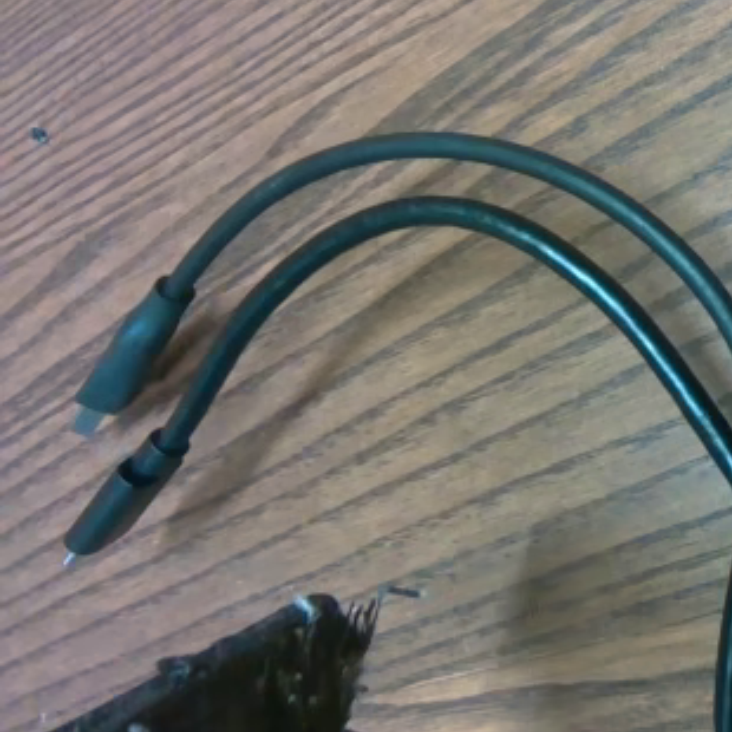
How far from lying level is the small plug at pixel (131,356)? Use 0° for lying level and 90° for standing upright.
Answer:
2°
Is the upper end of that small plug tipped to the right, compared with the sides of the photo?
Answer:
yes
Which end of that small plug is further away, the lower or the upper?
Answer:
lower
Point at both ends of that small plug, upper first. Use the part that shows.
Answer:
(177,286) and (80,432)
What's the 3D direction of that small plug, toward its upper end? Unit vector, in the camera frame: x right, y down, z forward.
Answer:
[0.49, -0.71, -0.50]
